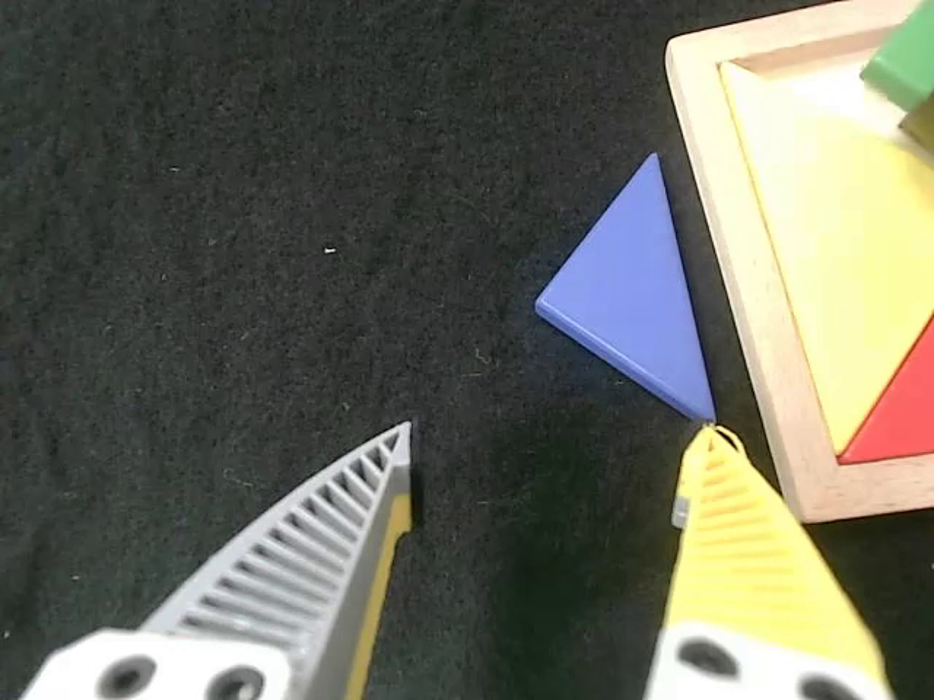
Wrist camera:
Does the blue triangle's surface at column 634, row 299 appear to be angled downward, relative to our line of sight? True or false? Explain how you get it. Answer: Normal (right, down, forward): x=-0.13, y=-0.28, z=-0.95
Result: False.
